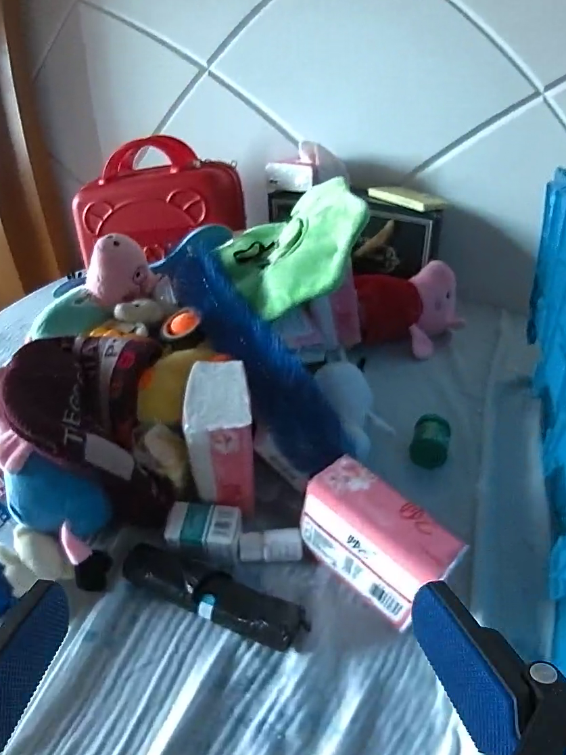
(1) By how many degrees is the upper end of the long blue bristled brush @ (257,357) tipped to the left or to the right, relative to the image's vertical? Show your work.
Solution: Ends: upper (173,244); lower (337,473)
Result: left by 36 degrees
